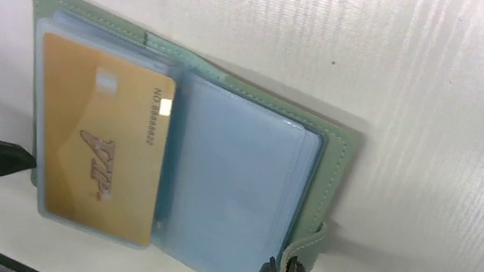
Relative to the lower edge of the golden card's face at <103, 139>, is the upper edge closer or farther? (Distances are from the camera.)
Closer
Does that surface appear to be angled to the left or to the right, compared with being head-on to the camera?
Left
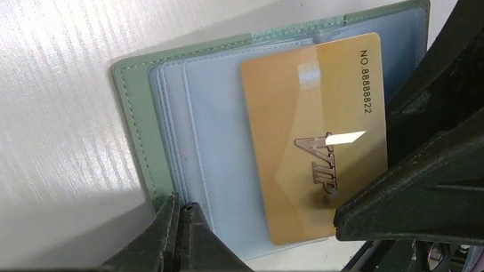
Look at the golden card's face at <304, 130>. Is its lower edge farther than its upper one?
Yep
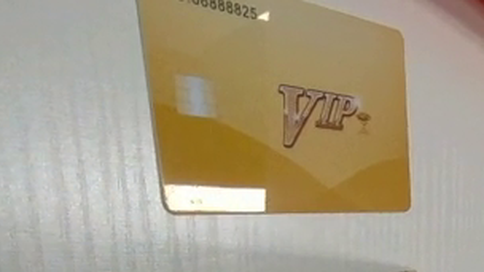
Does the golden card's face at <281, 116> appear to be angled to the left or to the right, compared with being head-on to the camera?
Right
